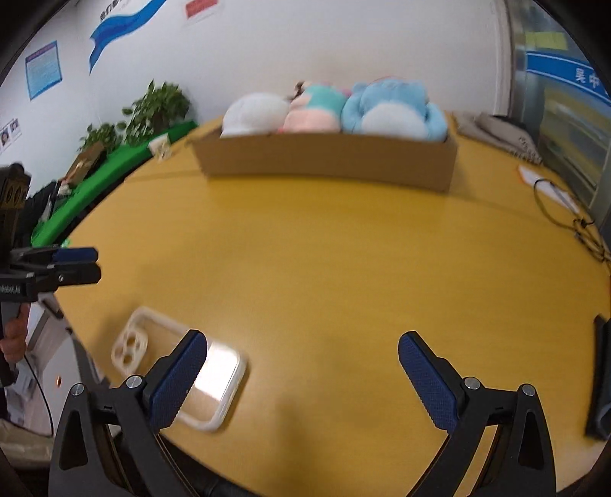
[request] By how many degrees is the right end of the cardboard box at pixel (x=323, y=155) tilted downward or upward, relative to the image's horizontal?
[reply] 3 degrees down.
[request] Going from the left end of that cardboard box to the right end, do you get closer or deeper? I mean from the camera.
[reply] Closer.
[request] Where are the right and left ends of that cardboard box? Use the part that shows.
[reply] (x=455, y=173) and (x=191, y=161)
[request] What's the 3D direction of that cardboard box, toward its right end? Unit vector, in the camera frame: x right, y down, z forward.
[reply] (0.95, 0.14, -0.28)
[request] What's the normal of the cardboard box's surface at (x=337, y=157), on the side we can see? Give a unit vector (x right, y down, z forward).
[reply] (-0.29, 0.74, -0.61)
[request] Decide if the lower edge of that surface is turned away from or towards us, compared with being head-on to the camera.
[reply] Away.
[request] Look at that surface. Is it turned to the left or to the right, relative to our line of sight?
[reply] Left.
